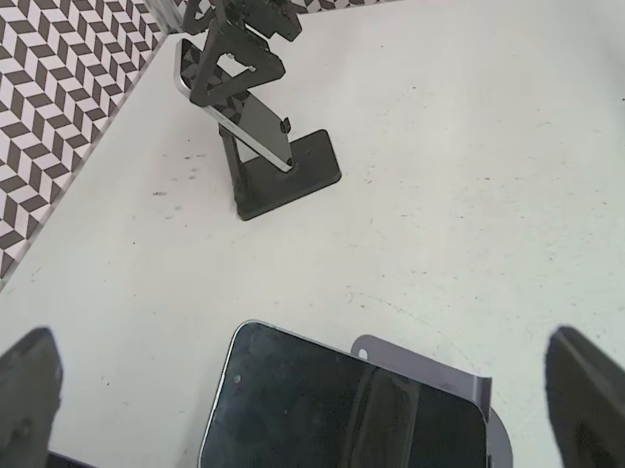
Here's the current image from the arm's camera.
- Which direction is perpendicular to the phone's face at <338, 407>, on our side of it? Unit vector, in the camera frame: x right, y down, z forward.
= x=0.28, y=-0.26, z=-0.92
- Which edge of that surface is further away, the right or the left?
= right
